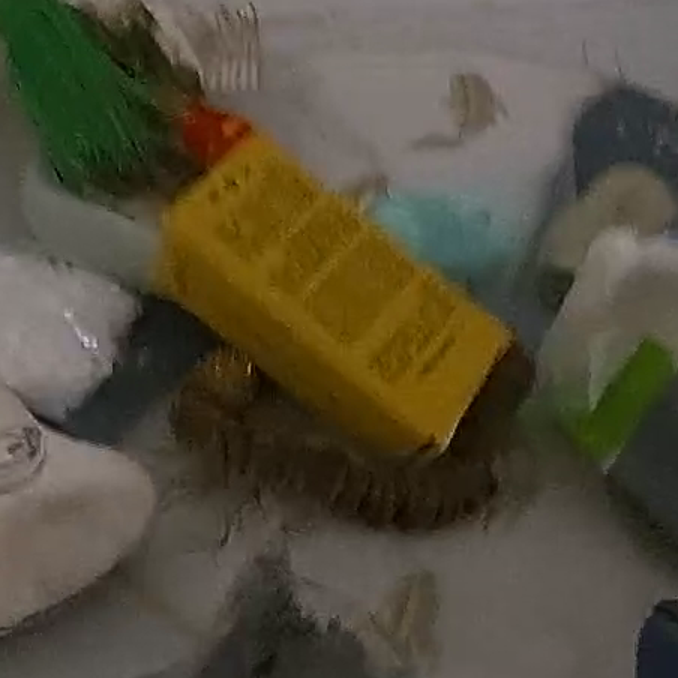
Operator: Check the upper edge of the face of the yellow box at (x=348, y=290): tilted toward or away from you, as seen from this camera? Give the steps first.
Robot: Normal (right, down, forward): (0.17, -0.36, -0.92)
Result: away from me
